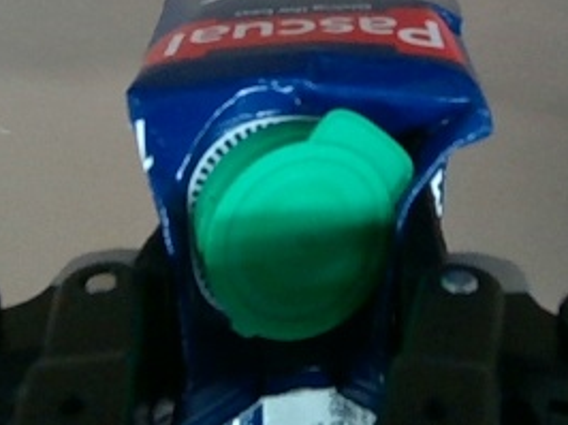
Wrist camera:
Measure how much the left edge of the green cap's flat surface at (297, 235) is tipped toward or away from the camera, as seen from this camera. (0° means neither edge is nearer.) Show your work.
Normal (right, down, forward): (0.05, 0.39, -0.92)
Result: 4° toward.

